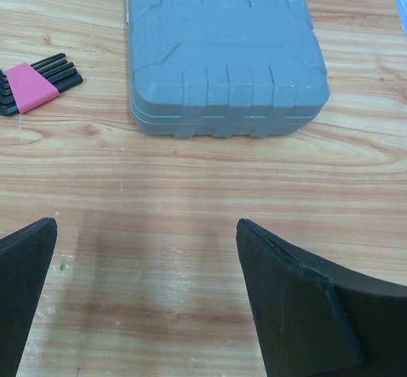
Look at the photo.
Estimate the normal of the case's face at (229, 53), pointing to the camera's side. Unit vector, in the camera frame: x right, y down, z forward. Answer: (0.23, -0.32, -0.92)
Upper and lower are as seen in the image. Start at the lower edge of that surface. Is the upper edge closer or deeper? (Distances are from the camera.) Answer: Deeper.
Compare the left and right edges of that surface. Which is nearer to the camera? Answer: Left.
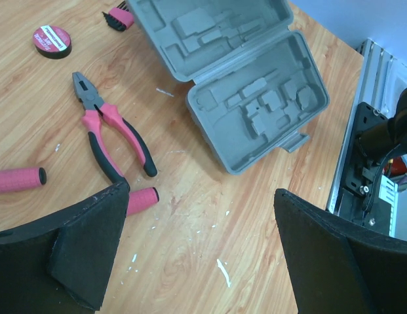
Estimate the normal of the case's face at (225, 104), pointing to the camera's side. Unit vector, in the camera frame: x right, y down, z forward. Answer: (0.37, 0.03, -0.93)
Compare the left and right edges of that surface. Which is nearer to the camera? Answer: Left.
